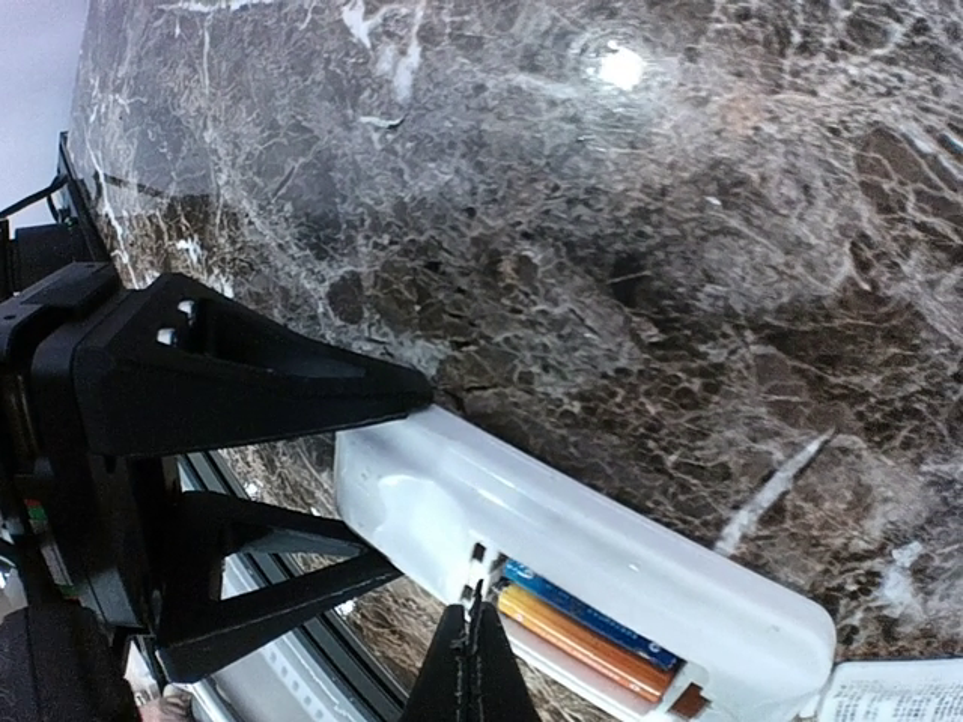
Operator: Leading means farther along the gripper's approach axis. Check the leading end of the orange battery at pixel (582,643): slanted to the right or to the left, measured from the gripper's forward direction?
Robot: To the left.
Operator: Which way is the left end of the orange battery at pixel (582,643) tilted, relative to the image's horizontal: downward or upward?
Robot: Upward.
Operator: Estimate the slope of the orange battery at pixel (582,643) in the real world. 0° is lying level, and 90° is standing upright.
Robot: 0°.
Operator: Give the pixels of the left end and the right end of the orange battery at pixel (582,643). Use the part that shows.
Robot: (501,594) and (666,690)
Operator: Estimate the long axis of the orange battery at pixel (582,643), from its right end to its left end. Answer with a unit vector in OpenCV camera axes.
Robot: [-0.79, -0.35, 0.50]
